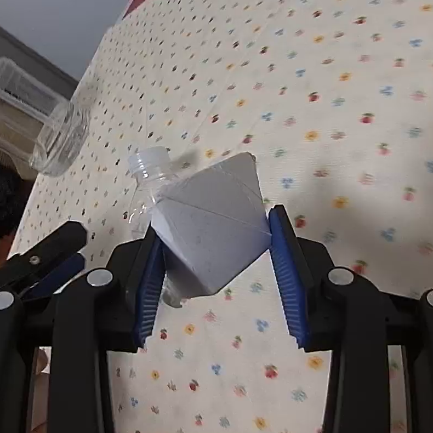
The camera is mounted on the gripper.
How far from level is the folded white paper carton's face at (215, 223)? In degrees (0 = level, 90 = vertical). 54°
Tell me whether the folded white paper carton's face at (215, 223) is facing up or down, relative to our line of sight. up
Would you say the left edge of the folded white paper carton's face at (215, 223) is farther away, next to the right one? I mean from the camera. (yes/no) no
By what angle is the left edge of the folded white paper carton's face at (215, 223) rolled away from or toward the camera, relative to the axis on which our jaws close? toward by 14°
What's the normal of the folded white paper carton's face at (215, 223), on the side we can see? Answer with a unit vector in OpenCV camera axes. [0.25, -0.24, -0.94]
